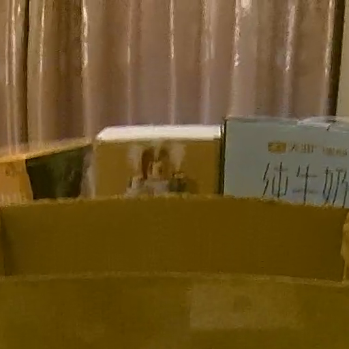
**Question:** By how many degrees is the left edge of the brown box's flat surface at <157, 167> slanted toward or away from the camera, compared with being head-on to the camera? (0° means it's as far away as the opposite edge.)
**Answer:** away from the camera by 6 degrees

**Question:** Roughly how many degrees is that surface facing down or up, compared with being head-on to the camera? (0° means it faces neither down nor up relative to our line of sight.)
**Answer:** down by 7 degrees

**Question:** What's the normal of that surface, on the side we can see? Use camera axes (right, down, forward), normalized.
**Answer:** [-0.07, 0.13, -0.99]

